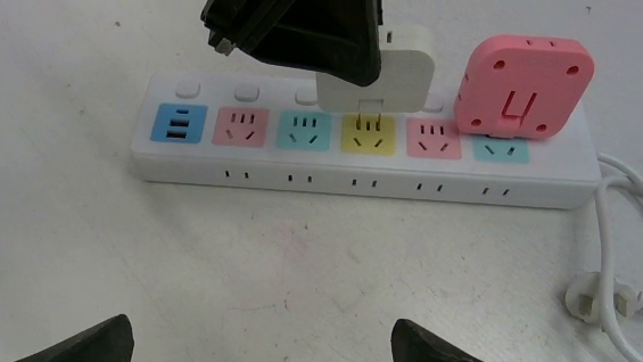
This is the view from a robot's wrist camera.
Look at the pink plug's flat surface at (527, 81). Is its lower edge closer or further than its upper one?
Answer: further
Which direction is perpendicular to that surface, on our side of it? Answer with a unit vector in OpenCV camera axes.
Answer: (-0.06, 0.63, -0.78)
